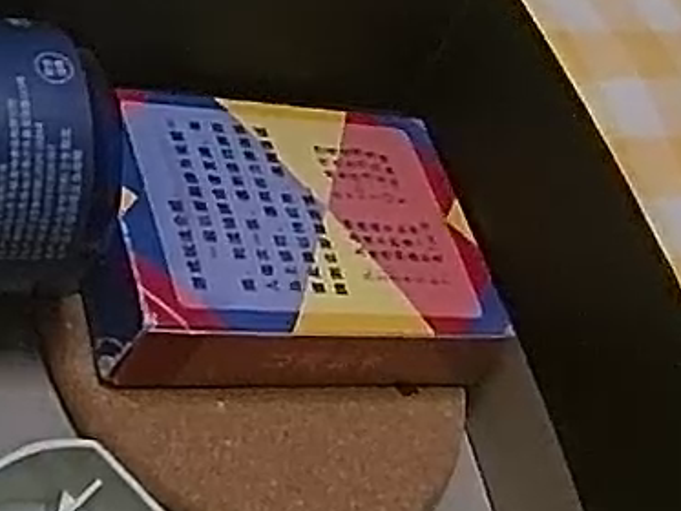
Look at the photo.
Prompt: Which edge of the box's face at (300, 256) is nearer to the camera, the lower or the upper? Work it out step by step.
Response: Normal (right, down, forward): [0.47, -0.60, -0.64]
Result: the lower edge

